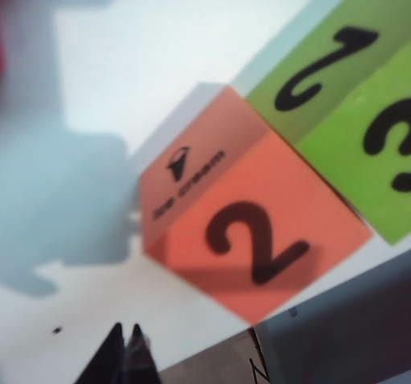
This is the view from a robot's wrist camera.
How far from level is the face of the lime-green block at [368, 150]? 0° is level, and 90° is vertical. 3°
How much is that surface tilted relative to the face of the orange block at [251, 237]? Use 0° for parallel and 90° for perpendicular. 2°
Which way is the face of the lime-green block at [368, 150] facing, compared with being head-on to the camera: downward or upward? downward
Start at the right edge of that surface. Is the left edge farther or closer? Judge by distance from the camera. closer
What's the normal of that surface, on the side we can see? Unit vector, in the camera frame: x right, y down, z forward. x=0.19, y=0.44, z=-0.88
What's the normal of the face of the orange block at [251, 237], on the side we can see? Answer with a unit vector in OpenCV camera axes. x=0.16, y=0.47, z=-0.87
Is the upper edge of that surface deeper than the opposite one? no
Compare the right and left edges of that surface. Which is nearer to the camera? the left edge
